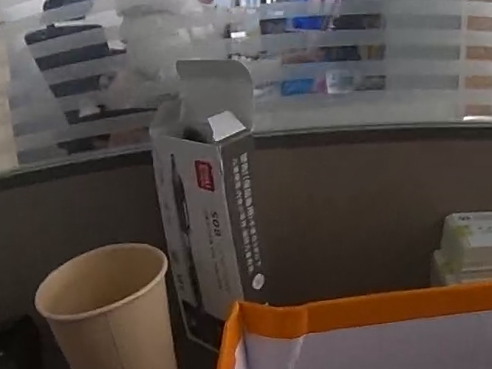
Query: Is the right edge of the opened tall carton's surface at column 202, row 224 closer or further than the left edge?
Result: closer
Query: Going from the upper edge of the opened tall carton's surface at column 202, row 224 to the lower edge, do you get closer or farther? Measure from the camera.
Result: farther
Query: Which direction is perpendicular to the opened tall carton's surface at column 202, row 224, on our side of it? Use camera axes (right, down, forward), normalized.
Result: [-0.74, 0.32, -0.59]
